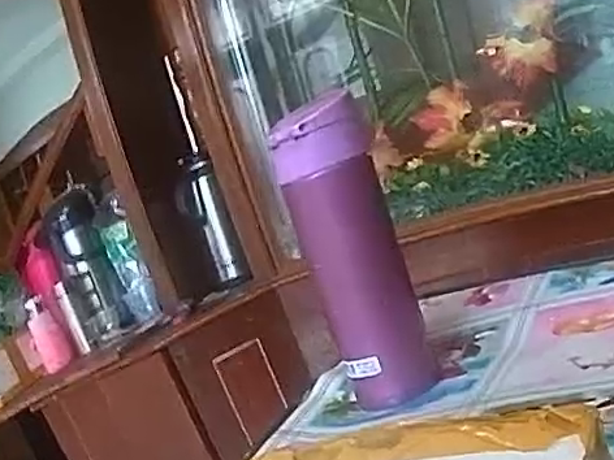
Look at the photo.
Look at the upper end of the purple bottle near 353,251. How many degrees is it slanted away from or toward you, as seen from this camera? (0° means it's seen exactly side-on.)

toward by 7 degrees

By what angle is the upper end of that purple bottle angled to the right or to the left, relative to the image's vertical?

left by 18 degrees

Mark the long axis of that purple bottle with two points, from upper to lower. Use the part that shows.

308,101 and 404,403

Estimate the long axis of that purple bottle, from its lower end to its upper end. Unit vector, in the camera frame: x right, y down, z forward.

(-0.34, -0.94, -0.07)

